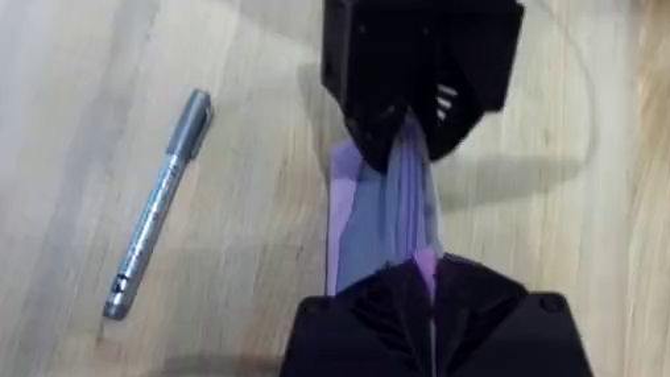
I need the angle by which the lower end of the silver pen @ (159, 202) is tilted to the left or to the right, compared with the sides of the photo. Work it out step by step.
Ends: lower (110, 319); upper (205, 92)
Result: To the left by 23 deg
